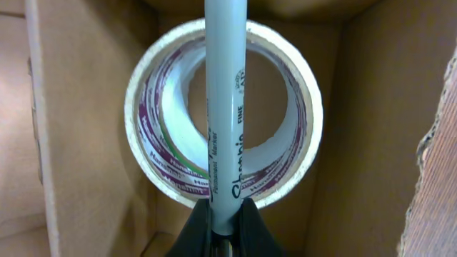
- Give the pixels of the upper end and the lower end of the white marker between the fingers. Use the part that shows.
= [226, 0] and [225, 235]
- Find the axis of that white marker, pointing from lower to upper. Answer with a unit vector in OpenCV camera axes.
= [0.01, -0.95, -0.30]
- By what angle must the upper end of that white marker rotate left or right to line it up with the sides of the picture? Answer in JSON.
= {"turn": "none", "degrees": 0}
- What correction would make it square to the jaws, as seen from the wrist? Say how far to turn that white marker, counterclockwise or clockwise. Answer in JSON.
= {"turn": "none", "degrees": 0}
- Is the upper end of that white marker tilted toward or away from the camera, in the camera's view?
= toward
